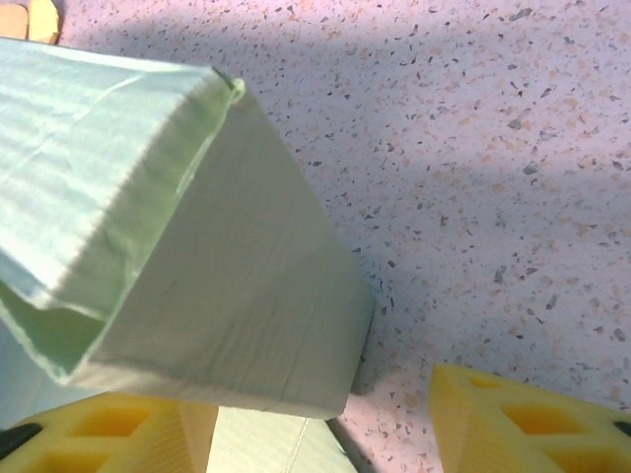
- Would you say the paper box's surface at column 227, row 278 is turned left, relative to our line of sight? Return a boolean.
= False
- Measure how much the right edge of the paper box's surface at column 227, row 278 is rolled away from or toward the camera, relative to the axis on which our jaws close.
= 61 degrees away
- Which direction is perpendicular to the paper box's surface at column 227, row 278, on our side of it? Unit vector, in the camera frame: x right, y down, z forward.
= (0.87, 0.16, -0.47)
